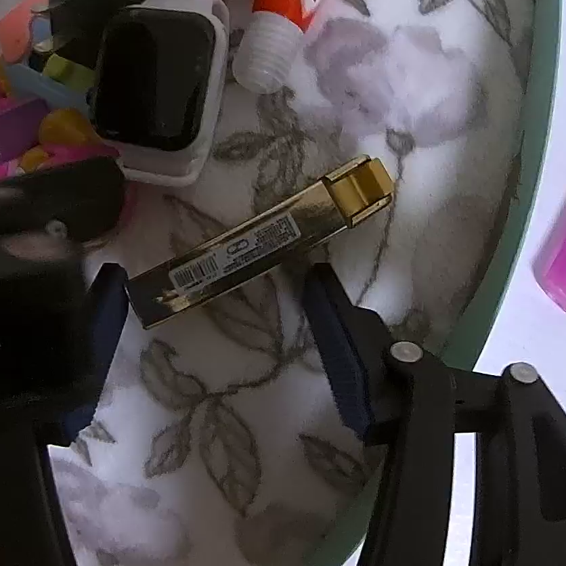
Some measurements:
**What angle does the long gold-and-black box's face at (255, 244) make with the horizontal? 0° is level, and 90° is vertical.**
10 deg

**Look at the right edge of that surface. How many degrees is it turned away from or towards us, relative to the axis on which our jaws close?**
towards by 15 deg

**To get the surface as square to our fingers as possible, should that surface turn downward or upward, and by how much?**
turn it down by 19 deg

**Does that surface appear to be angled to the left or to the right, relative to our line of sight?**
left

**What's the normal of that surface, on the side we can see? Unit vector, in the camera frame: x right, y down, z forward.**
x=-0.09, y=0.21, z=-0.97

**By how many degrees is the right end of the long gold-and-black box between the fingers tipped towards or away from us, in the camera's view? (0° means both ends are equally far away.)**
towards by 11 deg

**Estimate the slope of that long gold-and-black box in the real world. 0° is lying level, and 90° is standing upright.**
6 deg

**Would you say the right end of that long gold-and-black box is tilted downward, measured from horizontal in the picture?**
no

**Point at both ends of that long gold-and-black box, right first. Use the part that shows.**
(385, 167) and (134, 310)

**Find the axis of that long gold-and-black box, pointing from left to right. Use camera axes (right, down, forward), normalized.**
x=0.87, y=-0.47, z=-0.17

